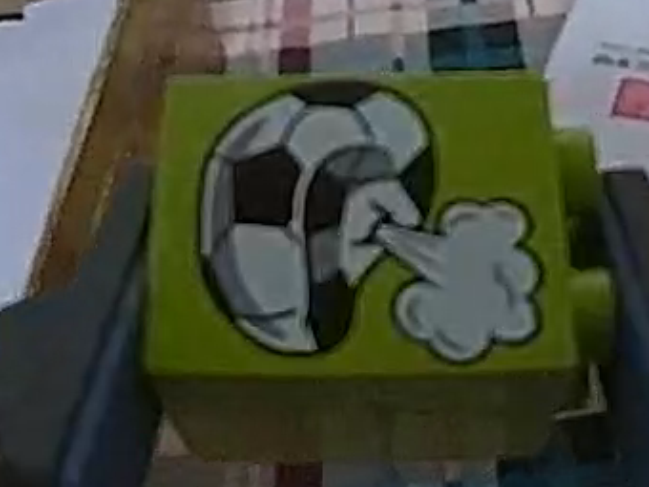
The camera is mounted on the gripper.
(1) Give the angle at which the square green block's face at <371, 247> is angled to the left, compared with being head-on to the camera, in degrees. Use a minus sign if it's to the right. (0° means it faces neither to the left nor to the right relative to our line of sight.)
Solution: 0
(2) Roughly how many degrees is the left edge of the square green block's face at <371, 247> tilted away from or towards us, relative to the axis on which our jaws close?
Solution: 0°.
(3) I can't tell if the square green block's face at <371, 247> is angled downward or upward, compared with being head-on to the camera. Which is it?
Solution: Up.
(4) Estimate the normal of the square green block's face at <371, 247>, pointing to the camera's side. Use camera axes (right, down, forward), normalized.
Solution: [-0.03, -0.41, -0.91]
